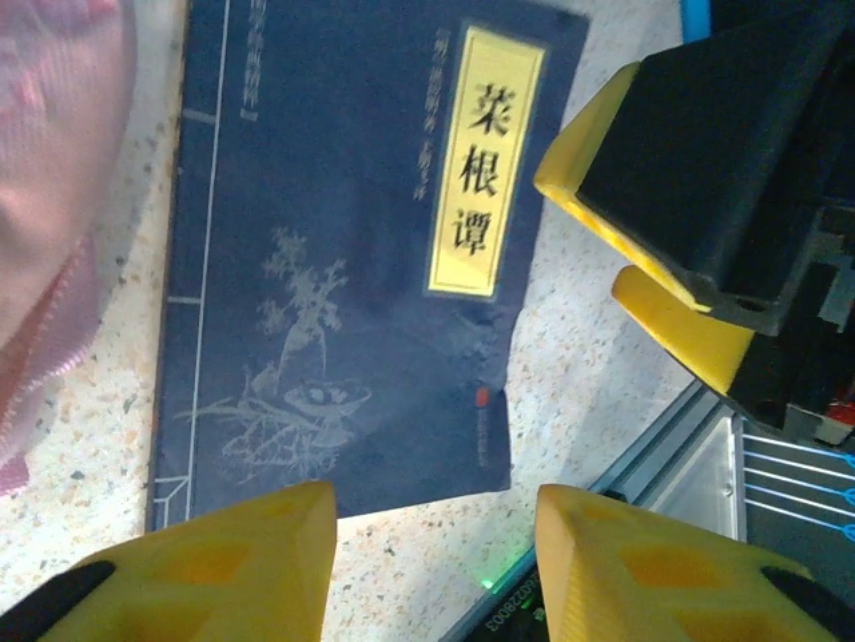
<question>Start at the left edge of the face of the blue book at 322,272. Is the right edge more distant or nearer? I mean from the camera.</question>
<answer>More distant</answer>
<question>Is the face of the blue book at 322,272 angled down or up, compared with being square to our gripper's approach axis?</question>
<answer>Up</answer>
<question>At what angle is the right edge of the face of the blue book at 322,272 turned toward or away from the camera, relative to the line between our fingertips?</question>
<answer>36° away from the camera</answer>
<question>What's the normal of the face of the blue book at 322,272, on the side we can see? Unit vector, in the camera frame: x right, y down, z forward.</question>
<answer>x=0.58, y=0.12, z=-0.81</answer>
